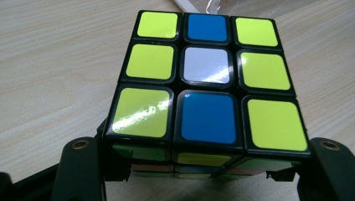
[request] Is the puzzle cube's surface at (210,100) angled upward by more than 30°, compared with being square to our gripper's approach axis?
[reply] yep
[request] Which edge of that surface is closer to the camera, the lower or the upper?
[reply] lower
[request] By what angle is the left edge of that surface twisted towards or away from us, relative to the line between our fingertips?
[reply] 0°
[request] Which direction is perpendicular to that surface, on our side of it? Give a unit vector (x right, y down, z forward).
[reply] x=0.00, y=-0.47, z=-0.88
